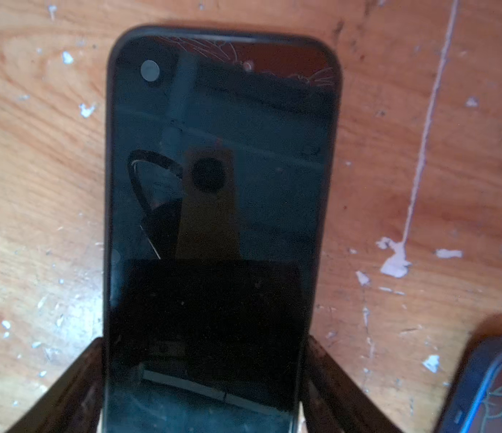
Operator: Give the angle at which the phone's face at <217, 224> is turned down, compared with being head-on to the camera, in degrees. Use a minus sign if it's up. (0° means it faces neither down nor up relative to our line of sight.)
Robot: 8
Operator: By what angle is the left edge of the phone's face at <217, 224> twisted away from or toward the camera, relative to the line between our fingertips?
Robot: 1° toward the camera
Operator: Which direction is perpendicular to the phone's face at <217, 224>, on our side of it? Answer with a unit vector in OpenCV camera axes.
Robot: [0.20, 0.10, -0.97]
